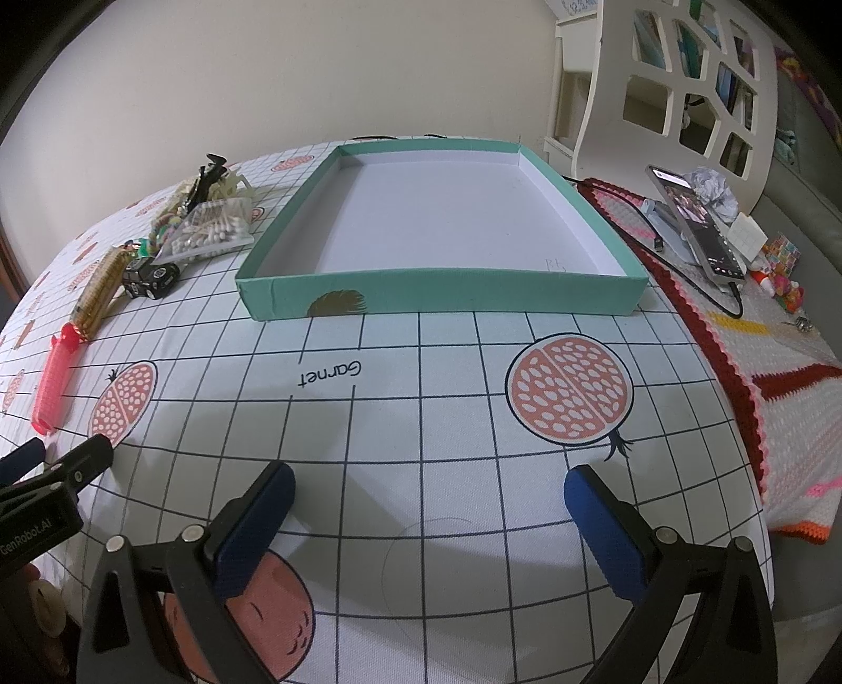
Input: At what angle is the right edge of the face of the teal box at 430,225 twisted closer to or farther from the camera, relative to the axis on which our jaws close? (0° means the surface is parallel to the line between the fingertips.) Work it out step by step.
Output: Normal (right, down, forward): x=-0.02, y=-0.66, z=-0.75
Line between the fingertips: x=1.00, y=0.00, z=-0.02
Result: 0 degrees
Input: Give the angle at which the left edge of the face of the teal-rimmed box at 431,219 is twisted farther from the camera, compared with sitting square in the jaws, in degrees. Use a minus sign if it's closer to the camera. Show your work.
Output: Normal (right, down, forward): x=-0.01, y=-0.66, z=-0.75
Line between the fingertips: x=1.00, y=0.00, z=-0.02
Result: 0
